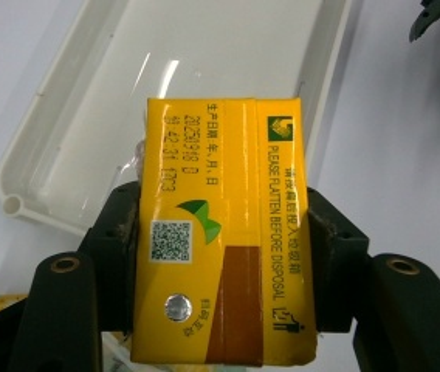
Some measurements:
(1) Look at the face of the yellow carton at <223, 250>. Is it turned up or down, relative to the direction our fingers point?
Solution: Up.
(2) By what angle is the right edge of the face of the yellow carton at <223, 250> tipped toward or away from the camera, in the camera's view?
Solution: 5 degrees away from the camera.
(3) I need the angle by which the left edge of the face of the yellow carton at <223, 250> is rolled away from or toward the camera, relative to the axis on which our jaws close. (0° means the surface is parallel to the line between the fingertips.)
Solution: 2 degrees away from the camera.
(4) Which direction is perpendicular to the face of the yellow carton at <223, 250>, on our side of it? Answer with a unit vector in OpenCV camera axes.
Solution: (0.08, -0.29, -0.95)
